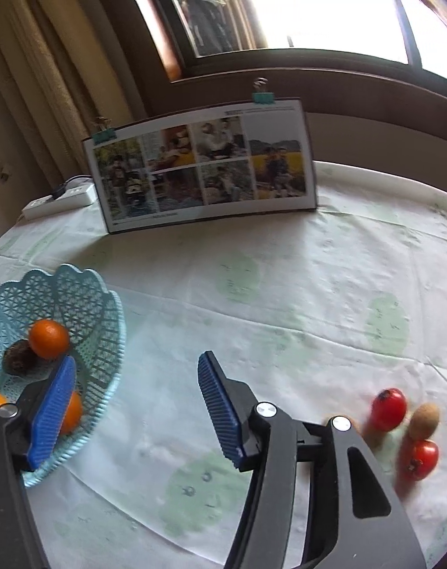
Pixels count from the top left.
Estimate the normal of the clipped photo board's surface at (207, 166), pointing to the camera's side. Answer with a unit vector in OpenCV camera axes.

(-0.04, 0.46, -0.89)

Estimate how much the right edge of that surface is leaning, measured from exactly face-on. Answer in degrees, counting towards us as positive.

4

